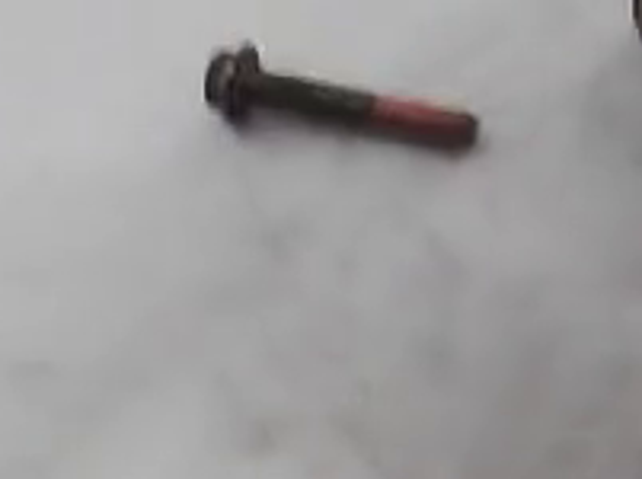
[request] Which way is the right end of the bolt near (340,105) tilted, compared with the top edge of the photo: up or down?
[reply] Down.
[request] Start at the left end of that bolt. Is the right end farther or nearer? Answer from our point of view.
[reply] Nearer.
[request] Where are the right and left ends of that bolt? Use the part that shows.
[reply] (478,133) and (205,77)
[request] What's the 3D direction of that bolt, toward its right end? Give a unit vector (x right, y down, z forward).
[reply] (0.91, 0.24, -0.35)
